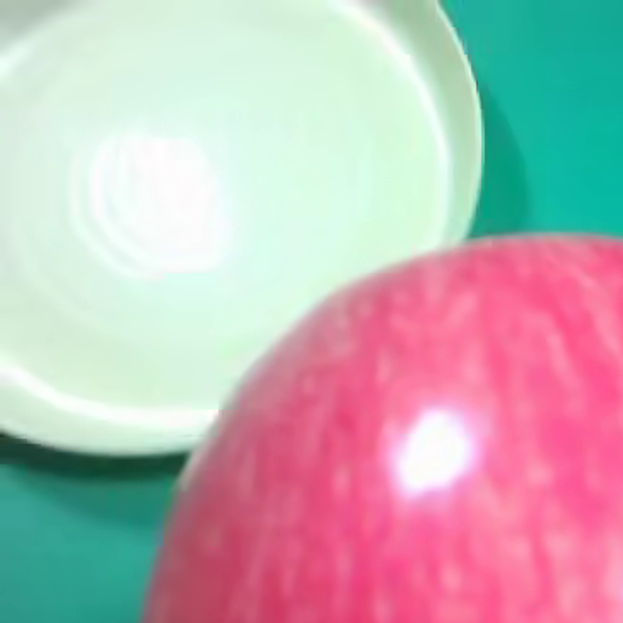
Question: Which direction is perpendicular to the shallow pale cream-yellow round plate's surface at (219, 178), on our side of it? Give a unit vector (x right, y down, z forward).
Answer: x=-0.21, y=-0.41, z=-0.89

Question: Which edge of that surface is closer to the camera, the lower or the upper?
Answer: the lower edge

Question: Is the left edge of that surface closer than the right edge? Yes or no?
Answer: no

